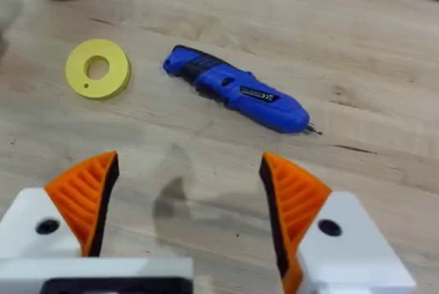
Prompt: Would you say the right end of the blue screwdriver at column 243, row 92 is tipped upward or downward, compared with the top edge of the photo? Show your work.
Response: Ends: right column 321, row 134; left column 169, row 52
Result: downward

